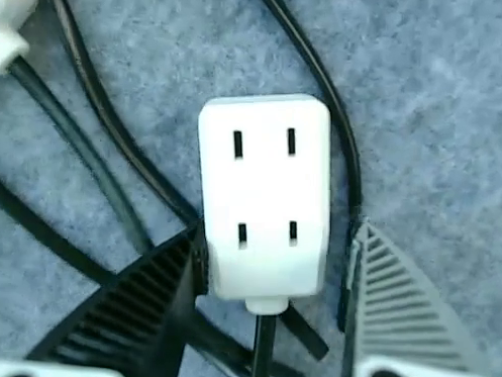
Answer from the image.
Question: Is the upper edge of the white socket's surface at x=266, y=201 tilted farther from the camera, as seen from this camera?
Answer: No.

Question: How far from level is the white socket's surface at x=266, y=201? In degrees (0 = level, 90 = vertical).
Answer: 3°.

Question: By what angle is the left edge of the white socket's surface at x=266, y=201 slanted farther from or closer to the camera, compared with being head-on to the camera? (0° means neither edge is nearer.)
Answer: Farther by 2°.

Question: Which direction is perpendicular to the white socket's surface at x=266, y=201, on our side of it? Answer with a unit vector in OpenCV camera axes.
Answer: [-0.06, 0.32, -0.94]

